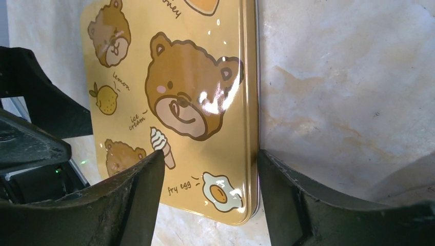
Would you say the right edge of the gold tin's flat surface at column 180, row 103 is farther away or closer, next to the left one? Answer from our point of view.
closer
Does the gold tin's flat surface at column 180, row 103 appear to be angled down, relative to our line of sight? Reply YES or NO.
YES
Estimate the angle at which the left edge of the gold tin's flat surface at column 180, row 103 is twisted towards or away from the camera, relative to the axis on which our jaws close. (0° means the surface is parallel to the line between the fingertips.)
33 degrees away
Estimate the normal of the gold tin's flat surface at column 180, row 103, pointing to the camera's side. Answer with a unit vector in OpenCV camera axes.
[-0.53, 0.19, -0.82]
